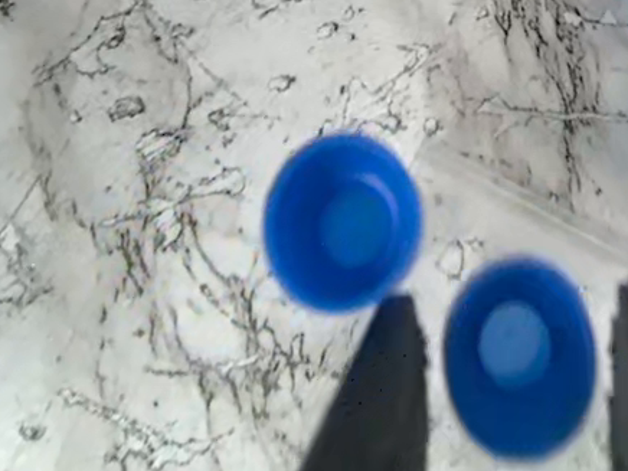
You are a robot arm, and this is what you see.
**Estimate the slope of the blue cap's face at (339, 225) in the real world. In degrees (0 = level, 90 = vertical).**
5°

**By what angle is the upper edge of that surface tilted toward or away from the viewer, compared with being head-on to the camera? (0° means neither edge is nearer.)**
2° away from the viewer

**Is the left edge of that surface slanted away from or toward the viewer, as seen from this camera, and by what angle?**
3° away from the viewer

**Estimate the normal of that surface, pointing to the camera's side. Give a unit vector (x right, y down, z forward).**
[-0.08, -0.02, -1.00]

